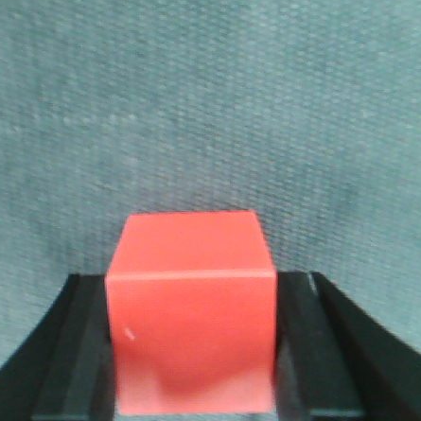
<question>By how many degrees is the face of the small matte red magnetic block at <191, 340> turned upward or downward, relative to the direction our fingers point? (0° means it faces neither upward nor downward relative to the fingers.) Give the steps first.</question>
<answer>Normal (right, down, forward): [0.03, 0.36, -0.93]
Fingers: [-0.05, -0.42, 0.90]
Result: 4° up</answer>
